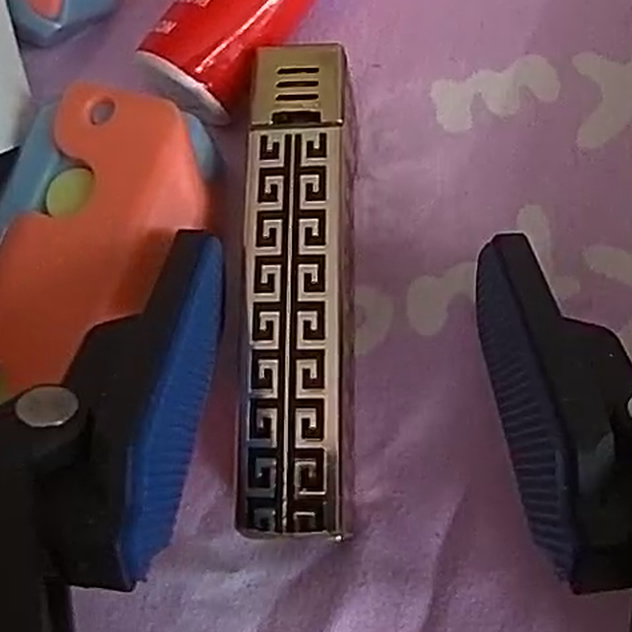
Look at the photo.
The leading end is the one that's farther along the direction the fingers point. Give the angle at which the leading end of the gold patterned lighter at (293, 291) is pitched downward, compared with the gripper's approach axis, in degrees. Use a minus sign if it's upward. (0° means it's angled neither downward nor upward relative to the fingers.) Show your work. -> Ends: upper (297, 43); lower (293, 537)
Axis, lower to upper (right, down, forward): x=0.00, y=-0.97, z=0.23
Fingers: x=0.03, y=-0.56, z=0.83
Result: -43
